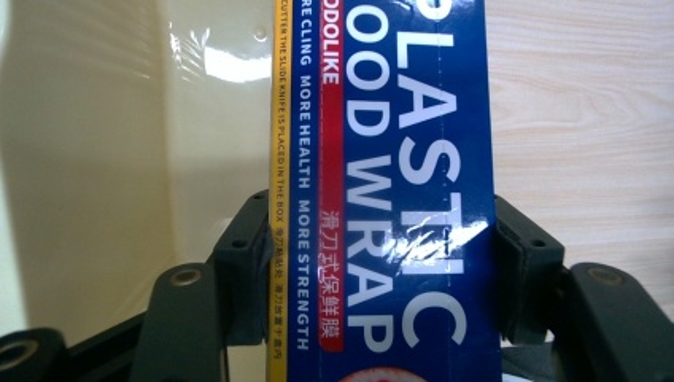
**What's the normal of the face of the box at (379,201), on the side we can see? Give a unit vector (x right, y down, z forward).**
[0.05, -0.15, -0.99]

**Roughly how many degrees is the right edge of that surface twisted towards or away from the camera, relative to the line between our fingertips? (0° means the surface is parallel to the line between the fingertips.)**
away from the camera by 3°

